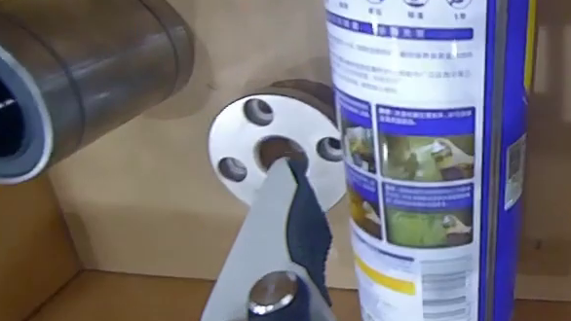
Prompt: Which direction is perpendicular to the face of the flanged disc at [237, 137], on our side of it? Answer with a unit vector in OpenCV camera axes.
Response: x=-0.37, y=0.44, z=-0.82

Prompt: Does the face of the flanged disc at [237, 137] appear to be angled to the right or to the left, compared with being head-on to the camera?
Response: To the left.

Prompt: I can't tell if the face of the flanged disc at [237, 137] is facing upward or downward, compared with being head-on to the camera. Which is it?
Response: Downward.

